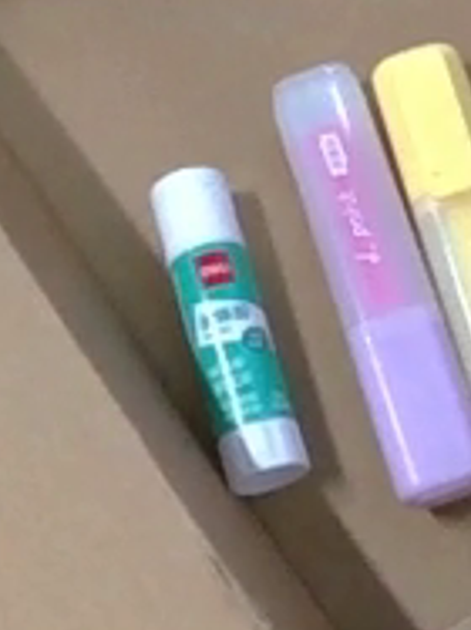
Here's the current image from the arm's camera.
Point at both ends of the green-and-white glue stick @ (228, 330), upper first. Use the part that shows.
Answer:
(180, 168) and (276, 491)
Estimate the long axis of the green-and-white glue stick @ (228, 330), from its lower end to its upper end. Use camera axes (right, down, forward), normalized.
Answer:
x=-0.26, y=-0.89, z=0.38
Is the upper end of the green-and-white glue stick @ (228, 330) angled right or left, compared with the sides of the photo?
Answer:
Left.
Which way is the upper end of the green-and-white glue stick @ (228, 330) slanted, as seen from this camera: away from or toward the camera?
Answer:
Away from the camera.
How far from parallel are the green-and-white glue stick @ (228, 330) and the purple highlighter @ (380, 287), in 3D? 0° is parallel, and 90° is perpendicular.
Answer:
2°.
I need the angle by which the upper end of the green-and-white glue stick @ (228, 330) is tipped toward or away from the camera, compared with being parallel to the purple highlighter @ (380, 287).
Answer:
2° toward the camera.
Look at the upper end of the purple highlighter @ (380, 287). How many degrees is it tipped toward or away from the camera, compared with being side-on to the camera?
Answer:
24° away from the camera.
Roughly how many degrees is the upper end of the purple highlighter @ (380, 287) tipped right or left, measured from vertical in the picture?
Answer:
19° left.
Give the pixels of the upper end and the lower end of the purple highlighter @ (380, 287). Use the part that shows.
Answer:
(305, 70) and (453, 500)
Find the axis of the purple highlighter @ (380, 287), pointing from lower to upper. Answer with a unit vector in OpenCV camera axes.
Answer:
x=-0.26, y=-0.87, z=0.41
